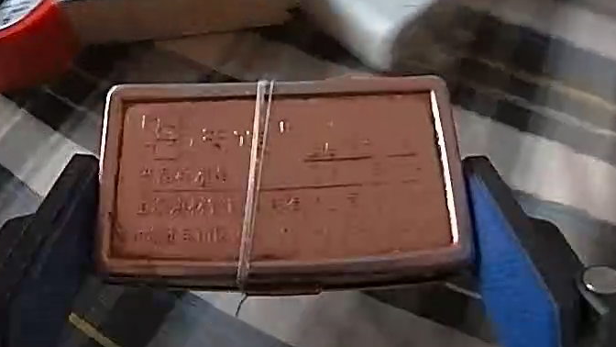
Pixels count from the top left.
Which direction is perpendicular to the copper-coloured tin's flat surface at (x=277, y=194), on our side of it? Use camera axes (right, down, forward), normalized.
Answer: (0.02, -0.33, -0.94)
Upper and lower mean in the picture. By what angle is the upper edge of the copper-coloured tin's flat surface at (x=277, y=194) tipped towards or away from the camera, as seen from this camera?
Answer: Away by 17°
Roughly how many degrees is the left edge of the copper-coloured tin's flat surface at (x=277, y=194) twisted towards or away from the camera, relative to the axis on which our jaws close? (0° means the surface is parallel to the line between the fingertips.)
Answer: Away by 2°
